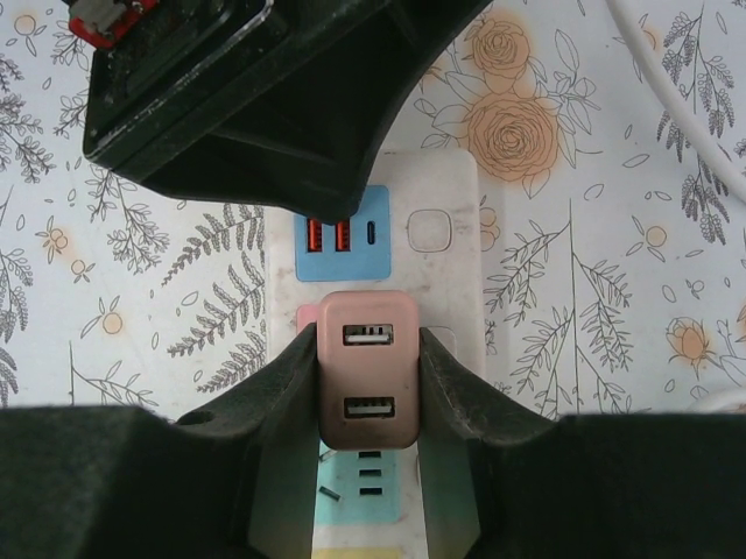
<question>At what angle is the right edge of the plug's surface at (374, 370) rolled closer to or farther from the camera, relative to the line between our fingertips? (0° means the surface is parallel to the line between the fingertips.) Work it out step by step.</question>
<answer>Normal (right, down, forward): [0.00, -0.09, -1.00]
Line between the fingertips: [1.00, 0.00, -0.01]
Result: 0°</answer>
